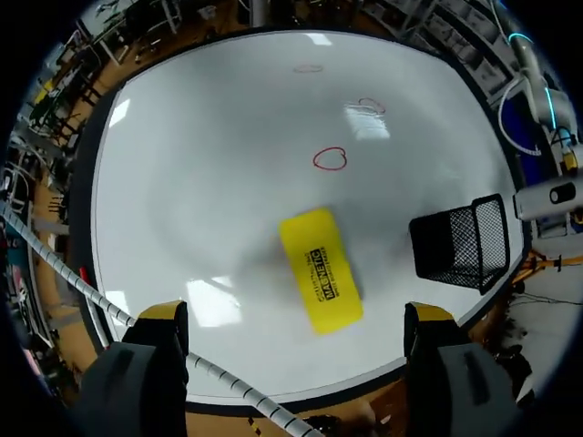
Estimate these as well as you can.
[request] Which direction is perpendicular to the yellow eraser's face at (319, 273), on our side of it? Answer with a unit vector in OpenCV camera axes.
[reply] (0.02, -0.14, -0.99)
